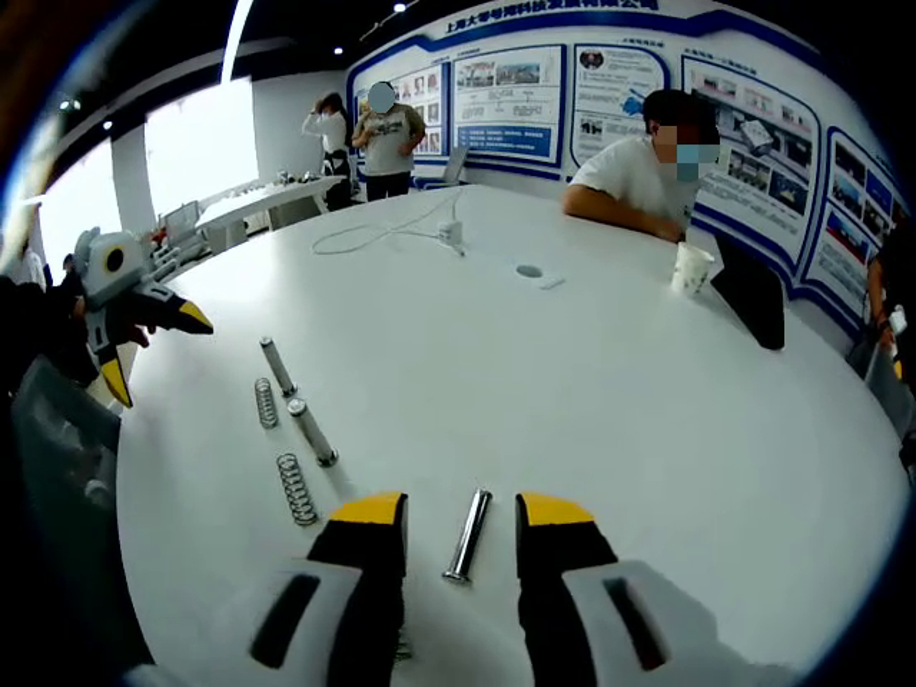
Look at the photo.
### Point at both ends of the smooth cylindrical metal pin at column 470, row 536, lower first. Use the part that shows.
column 455, row 581 and column 483, row 490

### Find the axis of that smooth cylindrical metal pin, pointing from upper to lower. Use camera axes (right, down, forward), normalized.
(-0.29, 0.56, -0.77)

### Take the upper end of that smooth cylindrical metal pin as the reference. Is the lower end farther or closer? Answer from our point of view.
closer

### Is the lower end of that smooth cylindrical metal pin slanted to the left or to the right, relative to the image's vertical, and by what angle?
left by 17 deg

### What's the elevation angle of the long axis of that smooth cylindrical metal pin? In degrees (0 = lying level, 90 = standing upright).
2 deg

